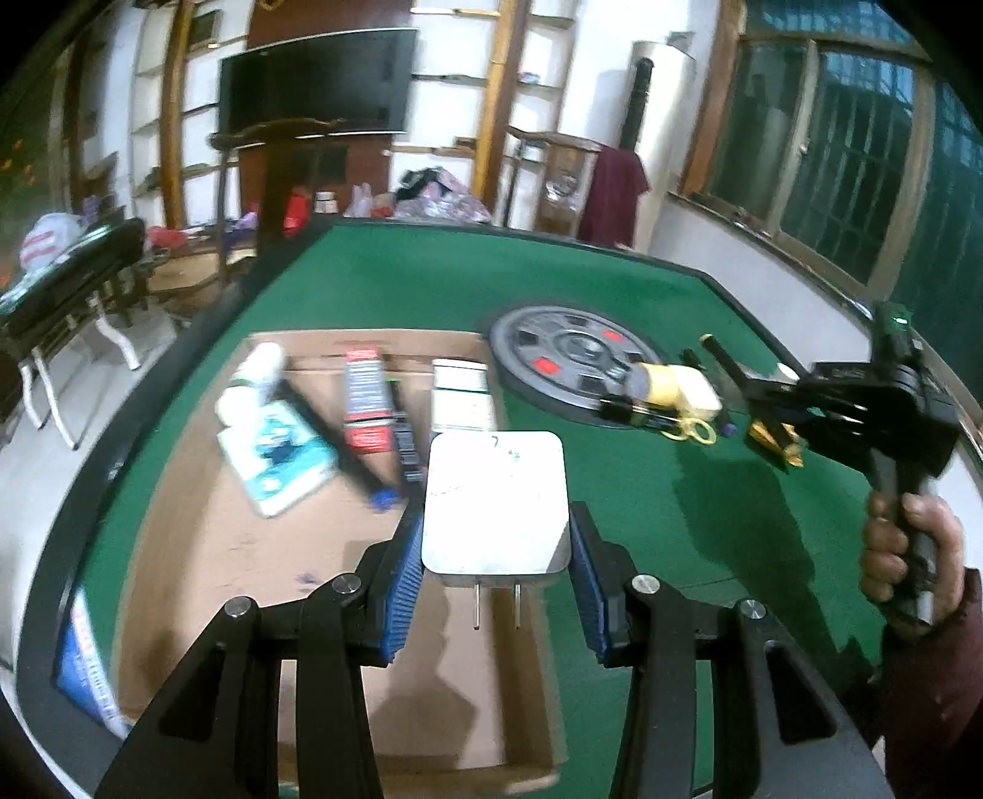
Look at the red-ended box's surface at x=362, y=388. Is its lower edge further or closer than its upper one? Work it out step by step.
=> Normal (right, down, forward): [0.17, -0.76, -0.63]
Result: closer
